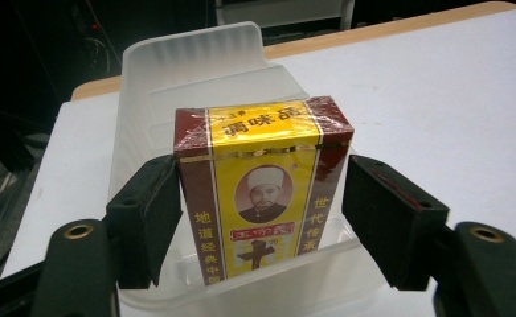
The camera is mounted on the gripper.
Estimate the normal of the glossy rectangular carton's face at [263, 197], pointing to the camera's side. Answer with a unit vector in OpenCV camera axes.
x=0.17, y=0.57, z=-0.80
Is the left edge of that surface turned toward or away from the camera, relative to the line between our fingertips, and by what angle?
6° toward
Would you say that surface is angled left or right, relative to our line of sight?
right
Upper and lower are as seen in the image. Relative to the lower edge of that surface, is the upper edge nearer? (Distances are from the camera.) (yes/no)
yes
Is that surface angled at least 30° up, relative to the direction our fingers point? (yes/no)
no
